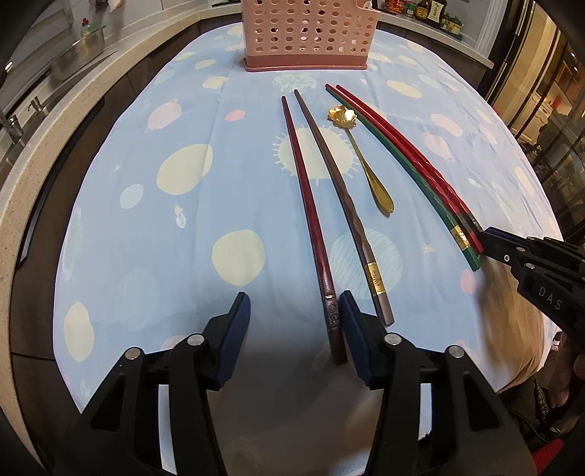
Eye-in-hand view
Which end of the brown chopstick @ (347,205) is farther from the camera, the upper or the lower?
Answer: Upper.
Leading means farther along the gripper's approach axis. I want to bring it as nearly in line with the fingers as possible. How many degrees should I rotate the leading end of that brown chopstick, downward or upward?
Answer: Turn it down by 51°.
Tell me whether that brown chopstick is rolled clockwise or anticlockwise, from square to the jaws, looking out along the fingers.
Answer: Anticlockwise.
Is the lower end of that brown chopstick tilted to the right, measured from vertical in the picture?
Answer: Yep.
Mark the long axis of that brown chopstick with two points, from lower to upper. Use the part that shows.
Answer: (388,325) and (294,90)
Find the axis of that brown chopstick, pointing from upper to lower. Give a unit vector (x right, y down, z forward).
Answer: (0.22, 0.89, -0.39)
